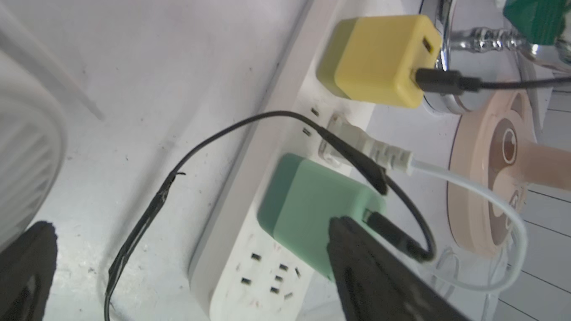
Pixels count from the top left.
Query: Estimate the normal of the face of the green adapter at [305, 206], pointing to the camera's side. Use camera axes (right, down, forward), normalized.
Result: (-0.47, -0.28, -0.84)
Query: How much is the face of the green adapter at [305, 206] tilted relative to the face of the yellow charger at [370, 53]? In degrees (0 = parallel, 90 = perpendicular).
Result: 5°
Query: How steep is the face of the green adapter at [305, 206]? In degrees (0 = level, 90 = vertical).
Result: 85°
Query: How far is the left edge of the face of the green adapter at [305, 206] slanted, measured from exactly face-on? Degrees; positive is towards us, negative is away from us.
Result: -26
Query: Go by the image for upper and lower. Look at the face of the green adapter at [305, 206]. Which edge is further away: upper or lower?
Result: The upper edge
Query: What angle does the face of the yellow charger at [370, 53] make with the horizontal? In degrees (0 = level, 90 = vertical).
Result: 90°
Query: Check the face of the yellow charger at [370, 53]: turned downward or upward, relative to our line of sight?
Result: Upward
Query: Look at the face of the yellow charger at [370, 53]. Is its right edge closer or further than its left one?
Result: Closer
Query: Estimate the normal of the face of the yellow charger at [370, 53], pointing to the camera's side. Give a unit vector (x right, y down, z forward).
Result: (-0.53, -0.32, -0.79)
